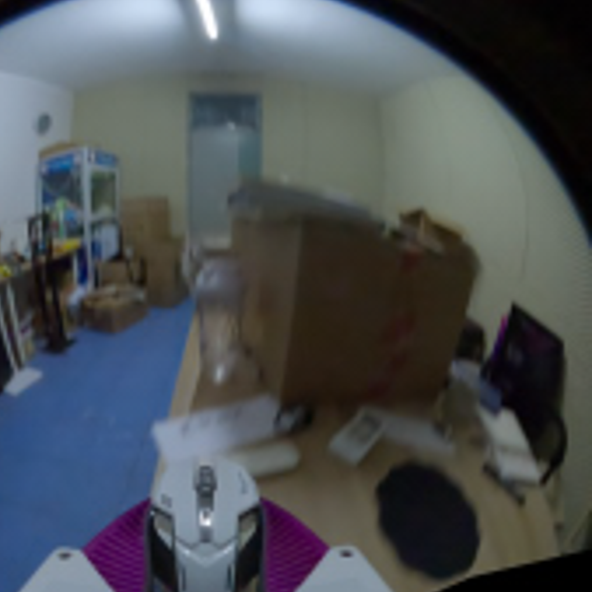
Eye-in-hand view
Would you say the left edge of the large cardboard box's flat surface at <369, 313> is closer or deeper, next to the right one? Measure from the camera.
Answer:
closer
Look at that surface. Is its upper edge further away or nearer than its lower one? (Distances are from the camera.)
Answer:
nearer
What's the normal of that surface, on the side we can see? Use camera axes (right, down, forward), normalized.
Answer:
(0.32, 0.30, -0.90)
